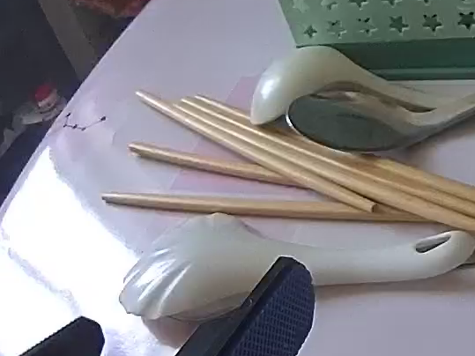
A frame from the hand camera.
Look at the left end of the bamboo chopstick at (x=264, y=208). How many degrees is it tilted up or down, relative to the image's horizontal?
Up by 3°
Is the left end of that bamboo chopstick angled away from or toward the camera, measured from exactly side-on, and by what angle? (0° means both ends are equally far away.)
Away from the camera by 41°
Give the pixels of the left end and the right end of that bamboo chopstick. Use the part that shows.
(x=101, y=195) and (x=431, y=214)
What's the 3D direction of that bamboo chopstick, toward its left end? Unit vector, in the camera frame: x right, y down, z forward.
x=-0.77, y=-0.01, z=0.64
